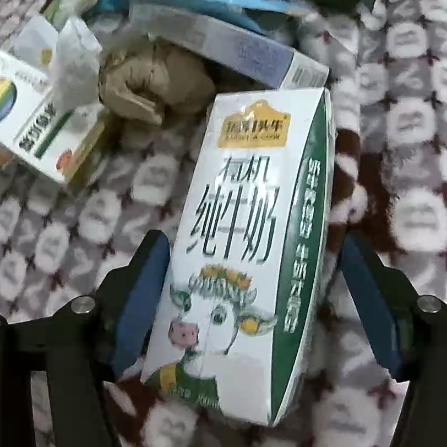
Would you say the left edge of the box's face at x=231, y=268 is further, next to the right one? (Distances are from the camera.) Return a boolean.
True

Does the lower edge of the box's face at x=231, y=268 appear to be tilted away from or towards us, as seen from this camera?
Towards.

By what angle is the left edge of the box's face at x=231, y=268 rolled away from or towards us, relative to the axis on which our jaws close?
Away by 24°.

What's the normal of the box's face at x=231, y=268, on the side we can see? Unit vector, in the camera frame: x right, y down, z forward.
[-0.47, -0.28, -0.84]

